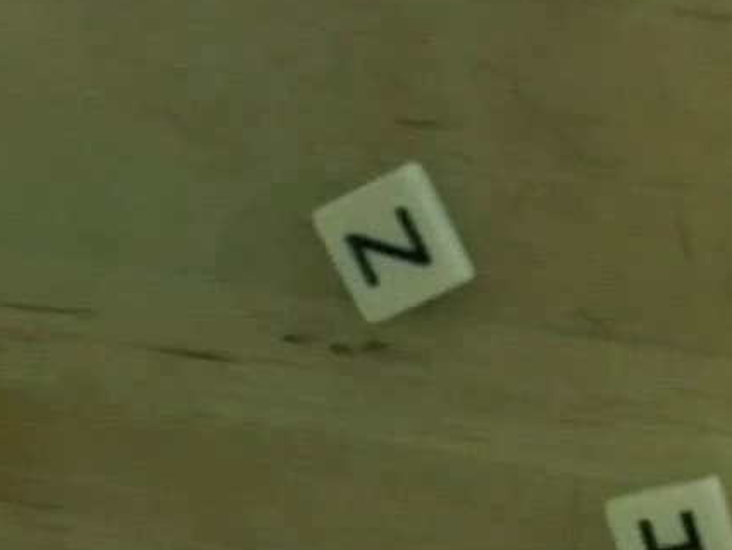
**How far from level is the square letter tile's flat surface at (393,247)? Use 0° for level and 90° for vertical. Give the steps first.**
Normal (right, down, forward): (-0.40, 0.18, -0.90)
Up: (-0.42, 0.20, -0.89)
Result: 2 degrees.

